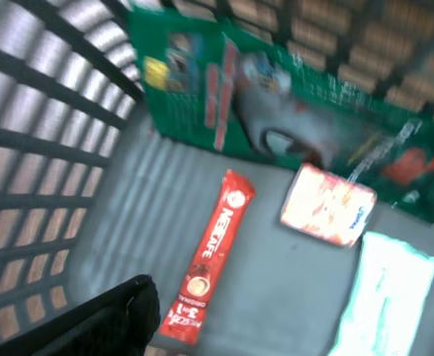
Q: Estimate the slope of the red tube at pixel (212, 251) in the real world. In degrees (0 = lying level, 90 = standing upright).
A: 1°
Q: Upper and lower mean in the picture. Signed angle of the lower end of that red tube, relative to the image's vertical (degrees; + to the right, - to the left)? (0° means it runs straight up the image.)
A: -22
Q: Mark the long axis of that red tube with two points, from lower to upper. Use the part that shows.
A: (176, 340) and (243, 175)
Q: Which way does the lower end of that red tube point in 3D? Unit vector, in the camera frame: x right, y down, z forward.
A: [-0.37, 0.93, 0.00]
